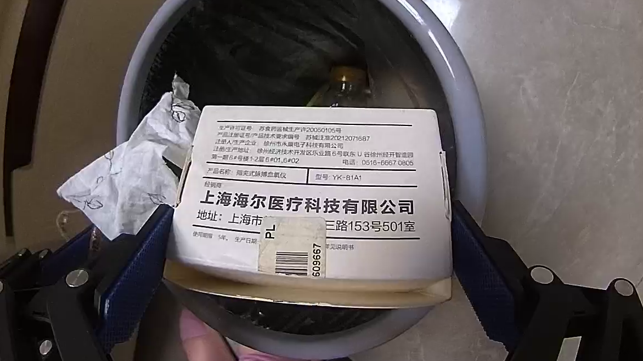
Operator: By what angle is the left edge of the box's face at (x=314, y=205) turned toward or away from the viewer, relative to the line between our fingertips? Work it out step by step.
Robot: Normal (right, down, forward): [-0.05, -0.42, -0.91]
Line between the fingertips: [1.00, 0.00, 0.04]
Result: 5° away
